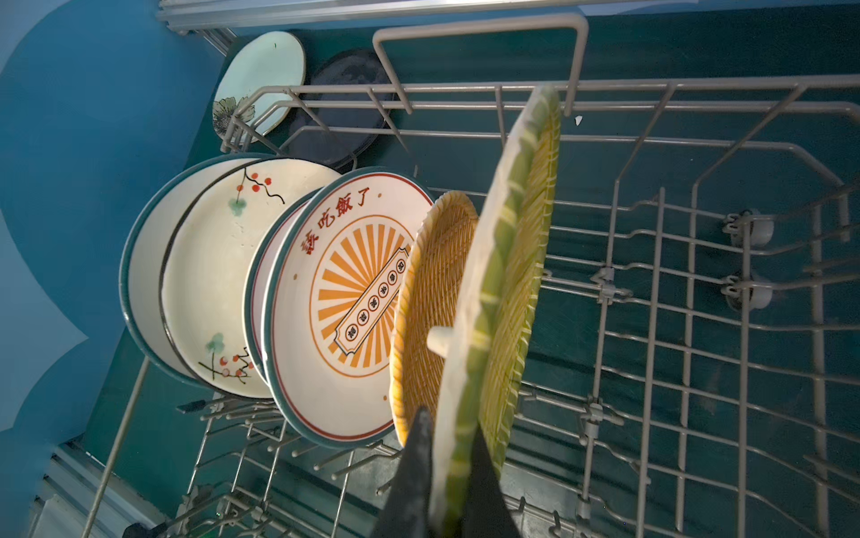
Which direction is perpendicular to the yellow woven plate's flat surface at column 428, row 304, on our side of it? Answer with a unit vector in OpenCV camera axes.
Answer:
[0.88, 0.07, -0.46]
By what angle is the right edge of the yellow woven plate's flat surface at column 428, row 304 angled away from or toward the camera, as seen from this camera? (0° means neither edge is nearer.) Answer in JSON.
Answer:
{"direction": "away", "degrees": 63}
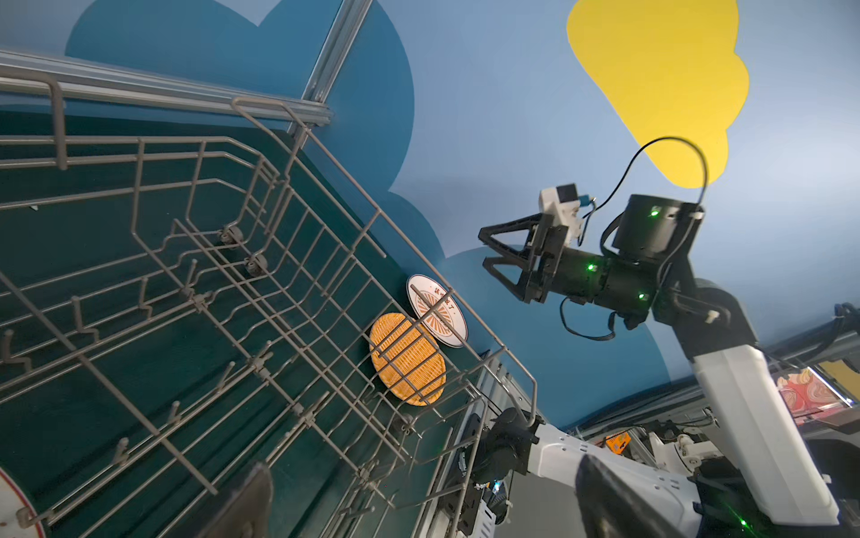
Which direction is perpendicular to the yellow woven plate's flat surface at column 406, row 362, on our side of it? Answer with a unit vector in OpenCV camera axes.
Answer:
[0.65, -0.59, -0.48]
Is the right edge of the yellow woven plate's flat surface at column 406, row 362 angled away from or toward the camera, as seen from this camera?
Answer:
away
